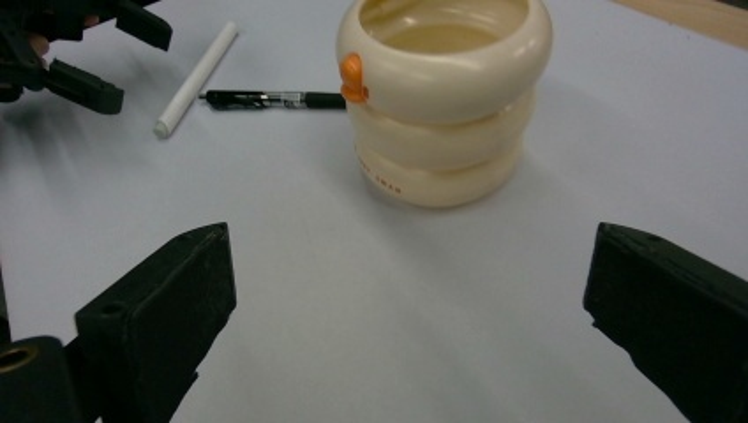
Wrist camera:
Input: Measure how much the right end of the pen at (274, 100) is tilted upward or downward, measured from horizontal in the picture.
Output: 0 deg.
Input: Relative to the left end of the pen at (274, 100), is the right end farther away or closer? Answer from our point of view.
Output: Closer.
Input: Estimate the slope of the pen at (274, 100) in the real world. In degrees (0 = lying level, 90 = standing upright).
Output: 1 deg.
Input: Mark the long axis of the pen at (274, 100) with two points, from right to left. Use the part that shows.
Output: (344, 100) and (198, 100)
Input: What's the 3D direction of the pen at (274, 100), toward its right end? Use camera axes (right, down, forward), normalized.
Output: x=0.98, y=0.06, z=-0.18
